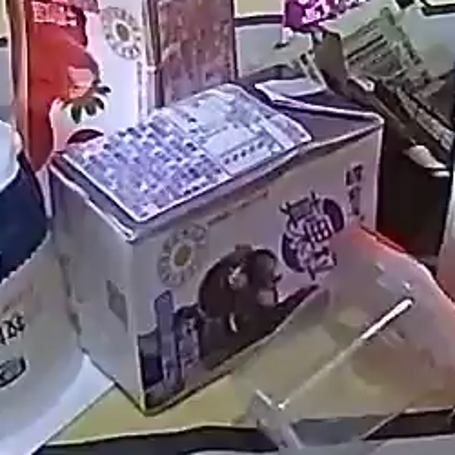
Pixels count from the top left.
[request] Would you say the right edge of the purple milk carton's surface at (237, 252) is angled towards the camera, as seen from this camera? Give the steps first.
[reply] Normal (right, down, forward): (0.63, 0.43, -0.65)
Result: no
